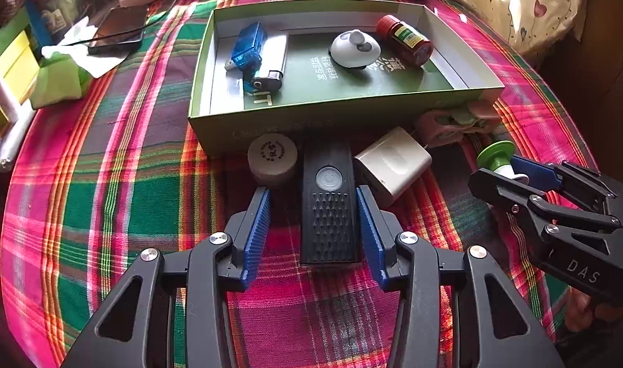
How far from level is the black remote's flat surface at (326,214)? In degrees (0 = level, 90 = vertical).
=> 1°.
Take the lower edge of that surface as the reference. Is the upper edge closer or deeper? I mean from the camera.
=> Deeper.
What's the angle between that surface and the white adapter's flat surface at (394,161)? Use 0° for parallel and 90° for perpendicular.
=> 2°.
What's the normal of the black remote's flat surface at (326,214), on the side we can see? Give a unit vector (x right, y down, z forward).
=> x=0.04, y=-0.43, z=-0.90
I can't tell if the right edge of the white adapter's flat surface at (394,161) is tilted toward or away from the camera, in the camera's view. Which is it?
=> Away.
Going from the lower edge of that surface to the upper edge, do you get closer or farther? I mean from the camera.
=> Farther.
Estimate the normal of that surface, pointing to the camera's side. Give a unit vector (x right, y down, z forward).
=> x=0.08, y=-0.43, z=-0.90
